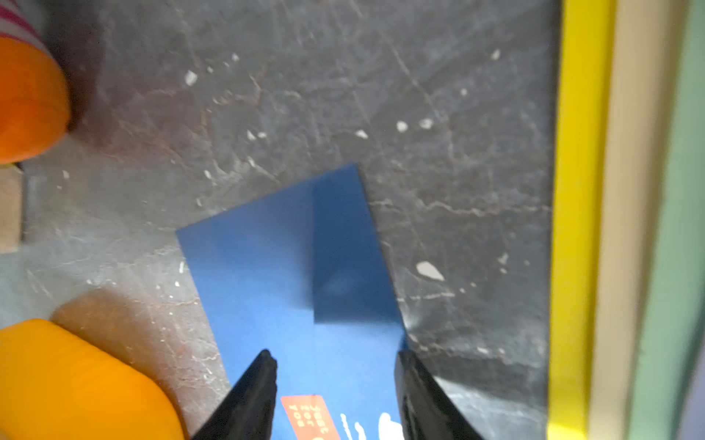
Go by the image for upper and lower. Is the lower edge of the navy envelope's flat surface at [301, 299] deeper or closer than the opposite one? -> deeper
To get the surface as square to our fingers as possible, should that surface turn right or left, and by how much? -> turn it 23° right
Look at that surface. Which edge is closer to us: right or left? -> the right edge
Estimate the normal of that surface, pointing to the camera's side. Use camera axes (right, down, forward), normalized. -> [-0.34, 0.25, -0.91]
